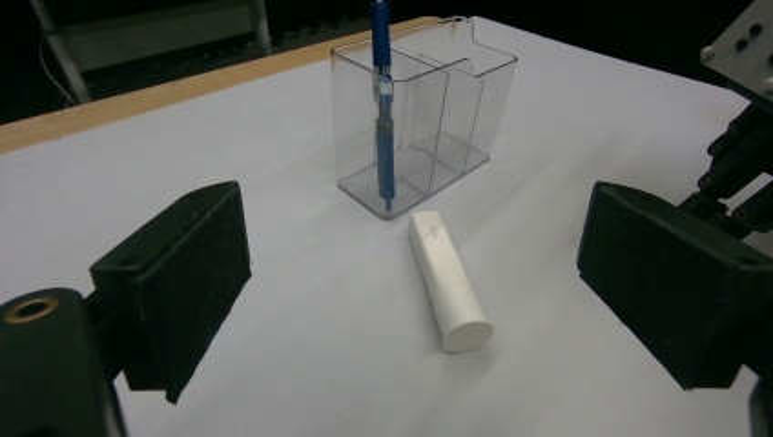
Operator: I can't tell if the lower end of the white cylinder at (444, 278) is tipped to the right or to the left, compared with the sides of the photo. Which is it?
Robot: Right
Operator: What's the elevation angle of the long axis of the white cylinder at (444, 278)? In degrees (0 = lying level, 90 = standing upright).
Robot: 3°
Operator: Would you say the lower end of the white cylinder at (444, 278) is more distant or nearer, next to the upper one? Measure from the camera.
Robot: Nearer
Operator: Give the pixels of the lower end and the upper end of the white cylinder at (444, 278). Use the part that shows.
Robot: (471, 349) and (419, 211)
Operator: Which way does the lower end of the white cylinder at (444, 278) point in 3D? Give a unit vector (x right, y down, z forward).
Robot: (0.17, 0.63, -0.76)
